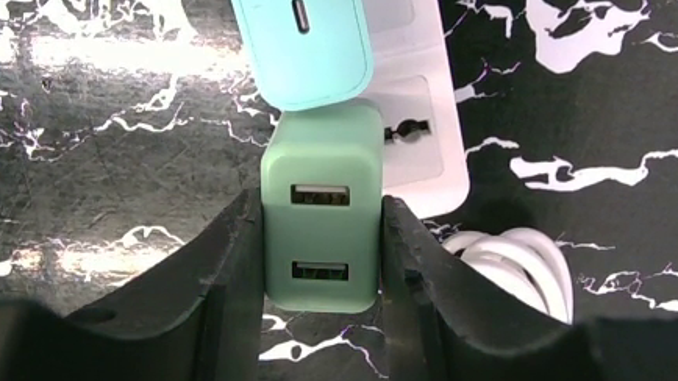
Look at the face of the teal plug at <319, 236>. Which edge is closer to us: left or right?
right
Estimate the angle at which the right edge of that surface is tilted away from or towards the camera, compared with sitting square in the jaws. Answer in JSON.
{"direction": "towards", "degrees": 7}
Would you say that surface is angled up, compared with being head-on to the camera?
no
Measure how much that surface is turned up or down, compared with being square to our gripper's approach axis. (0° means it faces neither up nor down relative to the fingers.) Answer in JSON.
{"direction": "up", "degrees": 35}
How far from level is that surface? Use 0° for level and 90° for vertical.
10°
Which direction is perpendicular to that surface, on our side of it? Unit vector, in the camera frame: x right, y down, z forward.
[-0.11, 0.34, -0.94]
